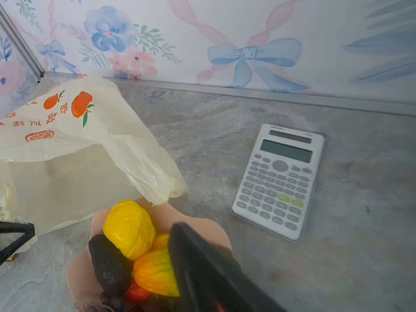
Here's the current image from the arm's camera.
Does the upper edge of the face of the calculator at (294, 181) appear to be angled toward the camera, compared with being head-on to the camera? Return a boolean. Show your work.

Normal (right, down, forward): [-0.06, -0.51, -0.86]
Result: False

